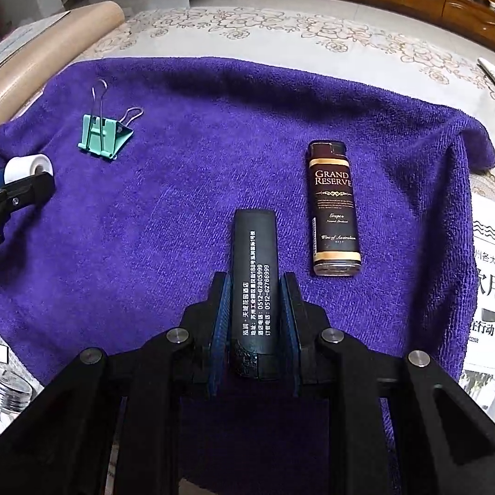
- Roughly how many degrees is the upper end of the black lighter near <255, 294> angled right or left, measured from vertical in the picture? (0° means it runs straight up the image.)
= 0°
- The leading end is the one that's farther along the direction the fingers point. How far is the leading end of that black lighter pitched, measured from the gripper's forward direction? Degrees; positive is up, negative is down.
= 44
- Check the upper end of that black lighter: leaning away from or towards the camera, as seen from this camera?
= away from the camera
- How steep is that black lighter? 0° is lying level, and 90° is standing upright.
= 1°
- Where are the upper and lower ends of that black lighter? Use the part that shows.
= <254, 208> and <255, 380>
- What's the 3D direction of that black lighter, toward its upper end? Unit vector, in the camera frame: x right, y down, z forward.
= x=0.01, y=-0.91, z=0.40
